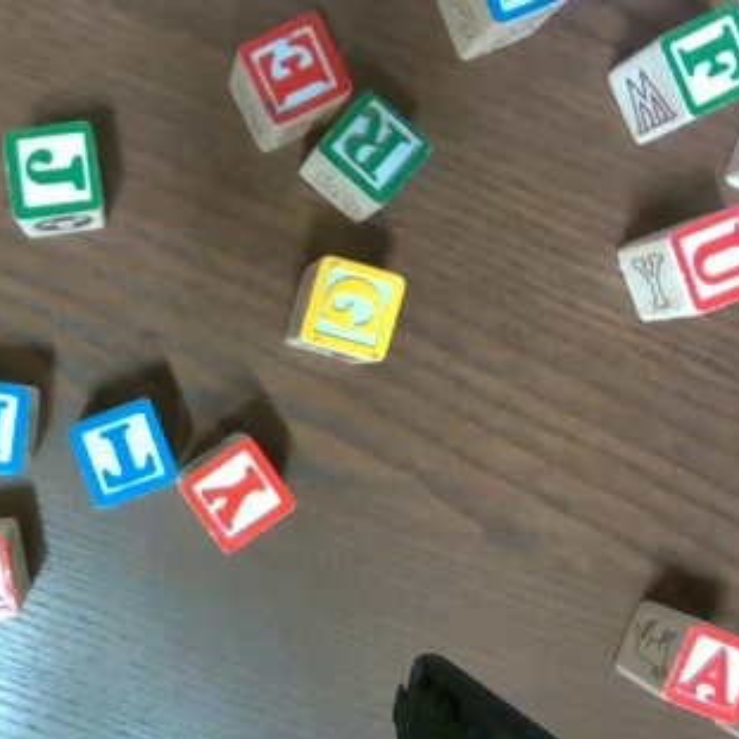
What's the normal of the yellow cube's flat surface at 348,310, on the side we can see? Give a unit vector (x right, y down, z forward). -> (0.26, 0.00, -0.97)
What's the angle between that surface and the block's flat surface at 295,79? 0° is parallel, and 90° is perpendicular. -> 0 degrees
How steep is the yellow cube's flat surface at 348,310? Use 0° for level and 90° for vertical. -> 2 degrees
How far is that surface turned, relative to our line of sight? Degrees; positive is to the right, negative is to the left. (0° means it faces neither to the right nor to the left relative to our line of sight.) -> 13
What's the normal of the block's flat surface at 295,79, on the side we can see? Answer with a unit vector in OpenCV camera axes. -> (0.26, 0.00, -0.97)
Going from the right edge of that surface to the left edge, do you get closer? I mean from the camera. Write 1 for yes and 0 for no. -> 1
